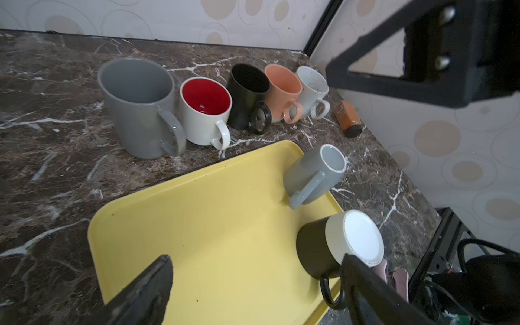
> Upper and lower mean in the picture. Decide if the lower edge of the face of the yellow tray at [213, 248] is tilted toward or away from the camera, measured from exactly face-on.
toward
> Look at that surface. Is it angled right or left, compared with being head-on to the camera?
right
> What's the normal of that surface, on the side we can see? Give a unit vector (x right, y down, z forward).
(0.38, -0.51, -0.77)
